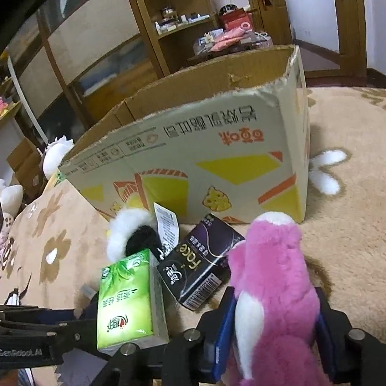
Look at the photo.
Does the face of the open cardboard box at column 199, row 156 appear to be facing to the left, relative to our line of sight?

Yes

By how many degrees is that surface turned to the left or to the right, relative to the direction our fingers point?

10 degrees left

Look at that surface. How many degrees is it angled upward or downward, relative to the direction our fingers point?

45 degrees down

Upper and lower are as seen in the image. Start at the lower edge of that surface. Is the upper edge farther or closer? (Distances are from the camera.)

Closer

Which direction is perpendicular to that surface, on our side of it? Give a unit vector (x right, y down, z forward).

(-0.33, 0.74, -0.58)

